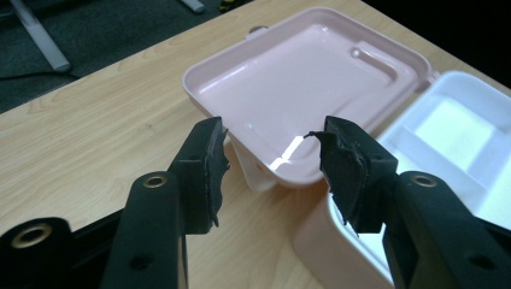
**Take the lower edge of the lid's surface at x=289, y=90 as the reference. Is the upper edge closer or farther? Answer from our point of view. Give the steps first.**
Normal (right, down, forward): x=0.02, y=-0.56, z=-0.83
Result: farther

